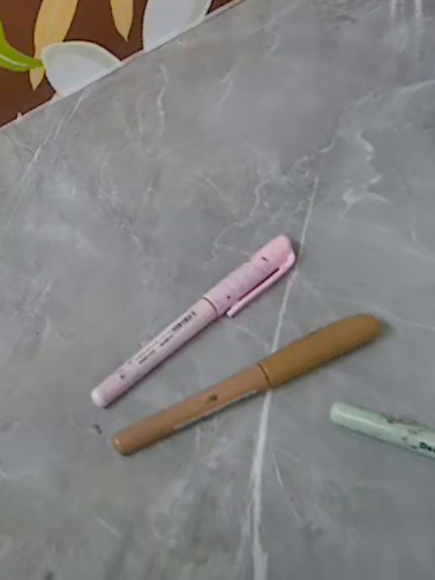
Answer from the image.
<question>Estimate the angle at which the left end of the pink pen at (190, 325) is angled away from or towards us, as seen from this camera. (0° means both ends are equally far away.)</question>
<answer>18 deg towards</answer>
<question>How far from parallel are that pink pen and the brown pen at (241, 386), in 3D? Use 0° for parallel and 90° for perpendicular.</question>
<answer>13 deg</answer>
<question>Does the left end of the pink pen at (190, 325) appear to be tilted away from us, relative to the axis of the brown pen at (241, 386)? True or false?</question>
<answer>False</answer>
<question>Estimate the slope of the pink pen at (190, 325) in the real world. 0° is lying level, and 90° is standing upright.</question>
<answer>1 deg</answer>
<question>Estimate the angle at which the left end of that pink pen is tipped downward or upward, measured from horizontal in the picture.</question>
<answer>37 deg down</answer>
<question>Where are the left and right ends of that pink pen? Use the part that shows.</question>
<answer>(92, 400) and (294, 246)</answer>
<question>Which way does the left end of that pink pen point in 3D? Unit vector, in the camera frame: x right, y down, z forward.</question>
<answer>(-0.74, 0.57, -0.35)</answer>
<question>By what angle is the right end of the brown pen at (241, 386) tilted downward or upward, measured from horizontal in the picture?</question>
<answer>26 deg up</answer>
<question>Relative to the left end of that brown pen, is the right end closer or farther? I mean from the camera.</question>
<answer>Farther</answer>
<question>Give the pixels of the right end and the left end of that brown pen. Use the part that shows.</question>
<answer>(378, 319) and (114, 448)</answer>
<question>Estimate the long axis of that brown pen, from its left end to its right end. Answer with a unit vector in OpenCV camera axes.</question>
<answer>(0.87, -0.44, 0.20)</answer>
